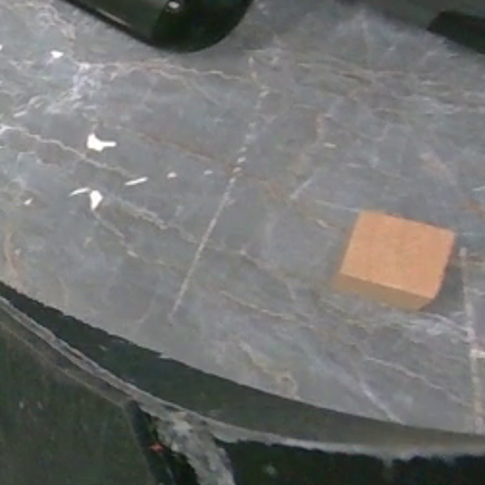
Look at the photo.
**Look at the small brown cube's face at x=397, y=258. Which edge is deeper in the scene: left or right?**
the right edge

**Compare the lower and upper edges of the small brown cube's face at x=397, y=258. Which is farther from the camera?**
the upper edge

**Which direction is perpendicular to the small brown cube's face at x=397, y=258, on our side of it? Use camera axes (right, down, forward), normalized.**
x=0.08, y=-0.23, z=-0.97

